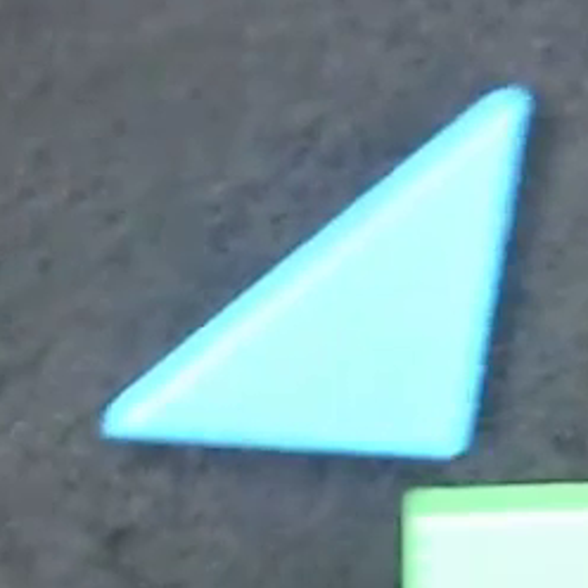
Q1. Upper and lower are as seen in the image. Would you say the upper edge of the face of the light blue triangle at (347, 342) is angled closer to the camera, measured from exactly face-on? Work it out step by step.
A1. Normal (right, down, forward): x=0.03, y=0.21, z=-0.98
Result: yes

